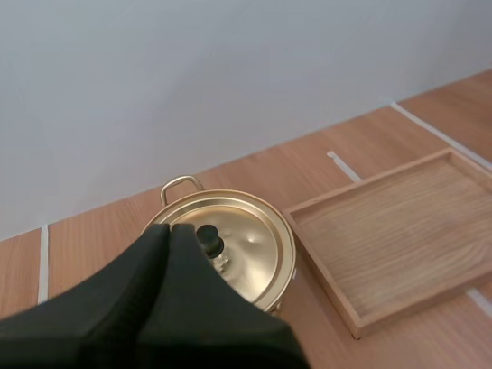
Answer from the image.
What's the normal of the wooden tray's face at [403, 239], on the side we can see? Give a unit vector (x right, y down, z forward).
x=-0.10, y=-0.70, z=-0.71
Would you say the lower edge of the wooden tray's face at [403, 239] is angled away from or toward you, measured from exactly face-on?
Toward
